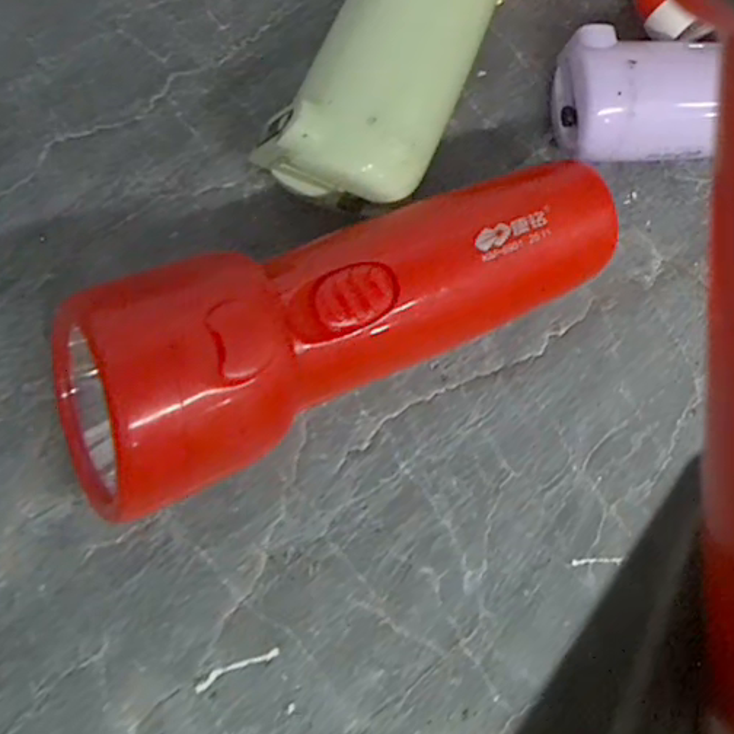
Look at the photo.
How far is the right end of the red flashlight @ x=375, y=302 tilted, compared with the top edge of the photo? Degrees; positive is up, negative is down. 24
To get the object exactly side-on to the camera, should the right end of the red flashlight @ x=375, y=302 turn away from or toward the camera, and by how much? turn it 25° toward the camera
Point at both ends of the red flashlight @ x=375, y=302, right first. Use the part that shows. x=611, y=195 and x=66, y=442
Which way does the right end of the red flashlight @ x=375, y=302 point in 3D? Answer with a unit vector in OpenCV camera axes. (0.85, -0.36, 0.39)
